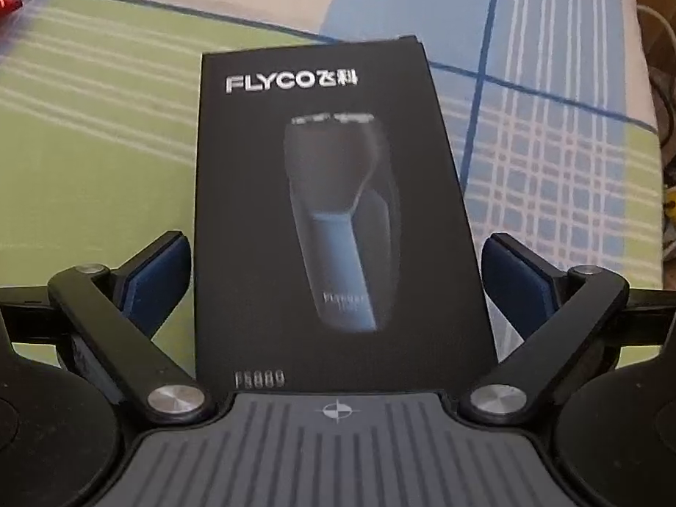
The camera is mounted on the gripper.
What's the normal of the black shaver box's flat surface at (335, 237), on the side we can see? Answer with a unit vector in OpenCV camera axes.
x=0.00, y=-0.39, z=-0.92

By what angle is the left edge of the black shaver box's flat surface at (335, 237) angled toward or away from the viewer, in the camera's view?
0°

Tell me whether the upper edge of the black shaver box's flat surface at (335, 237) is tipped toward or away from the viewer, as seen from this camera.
Away

